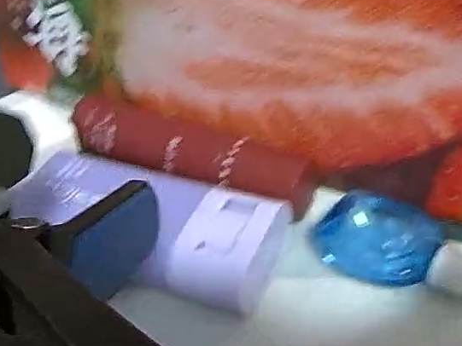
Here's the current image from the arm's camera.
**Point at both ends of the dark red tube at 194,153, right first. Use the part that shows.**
319,187 and 71,116

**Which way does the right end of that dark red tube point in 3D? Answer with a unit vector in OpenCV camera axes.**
[0.86, 0.24, -0.45]

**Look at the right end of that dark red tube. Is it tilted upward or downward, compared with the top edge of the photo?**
downward

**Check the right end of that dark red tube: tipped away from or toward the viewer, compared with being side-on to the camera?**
toward the viewer

